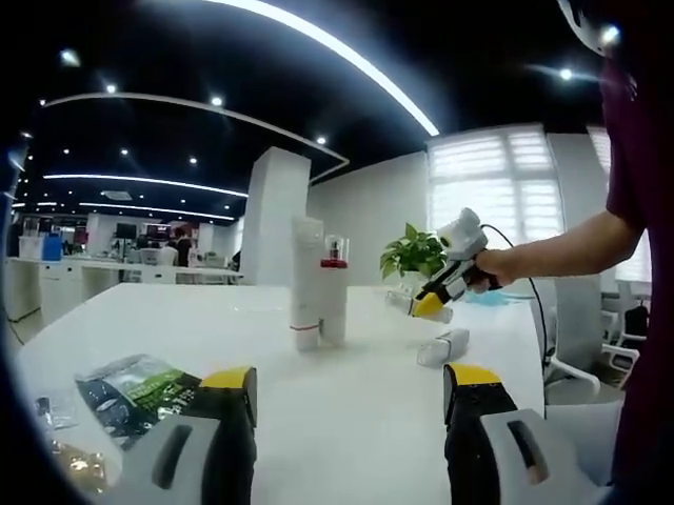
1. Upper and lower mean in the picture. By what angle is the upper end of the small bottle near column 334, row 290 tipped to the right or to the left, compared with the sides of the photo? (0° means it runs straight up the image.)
right by 1 deg
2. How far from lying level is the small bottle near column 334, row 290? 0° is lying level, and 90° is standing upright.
87 deg
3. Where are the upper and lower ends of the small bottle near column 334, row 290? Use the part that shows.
column 335, row 235 and column 333, row 346
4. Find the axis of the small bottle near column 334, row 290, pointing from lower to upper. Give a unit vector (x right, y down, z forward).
x=0.02, y=-1.00, z=0.09
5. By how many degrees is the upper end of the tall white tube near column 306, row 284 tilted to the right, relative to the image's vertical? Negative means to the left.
2
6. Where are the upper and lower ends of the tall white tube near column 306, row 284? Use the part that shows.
column 310, row 217 and column 304, row 350
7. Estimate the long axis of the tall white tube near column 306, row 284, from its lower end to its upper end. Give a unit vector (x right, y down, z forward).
x=0.05, y=-1.00, z=0.08
